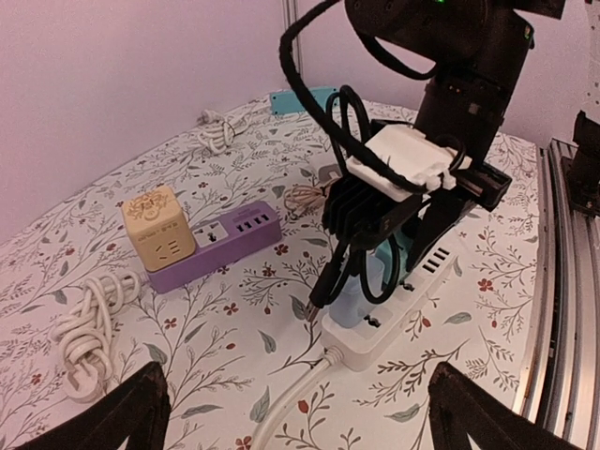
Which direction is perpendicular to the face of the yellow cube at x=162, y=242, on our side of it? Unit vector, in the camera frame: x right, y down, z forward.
(0.55, 0.58, -0.61)
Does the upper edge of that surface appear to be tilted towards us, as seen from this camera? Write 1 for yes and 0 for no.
1
